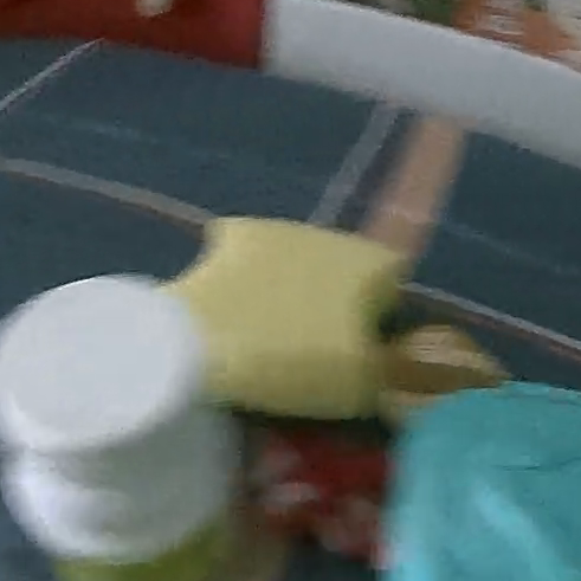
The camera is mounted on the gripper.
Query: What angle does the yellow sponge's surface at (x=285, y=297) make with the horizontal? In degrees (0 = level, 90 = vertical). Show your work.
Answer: Normal (right, down, forward): x=0.06, y=-0.74, z=-0.67
Up: x=0.07, y=-0.69, z=-0.72
Result: 4°
